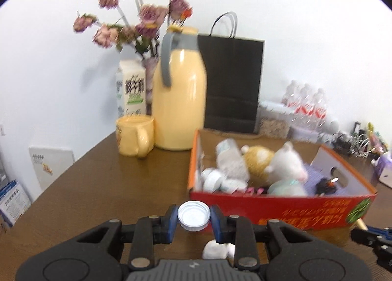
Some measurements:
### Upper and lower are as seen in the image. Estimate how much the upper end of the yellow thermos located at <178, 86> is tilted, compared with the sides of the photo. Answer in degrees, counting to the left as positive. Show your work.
Ends: upper <183, 24>; lower <175, 150>
Result: -4

